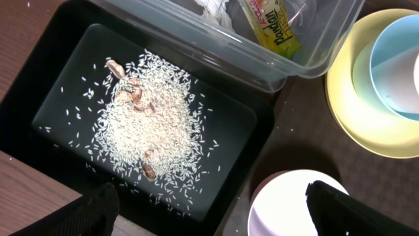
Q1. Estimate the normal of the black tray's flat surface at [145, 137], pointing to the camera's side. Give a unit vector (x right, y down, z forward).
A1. (0.03, -0.01, -1.00)

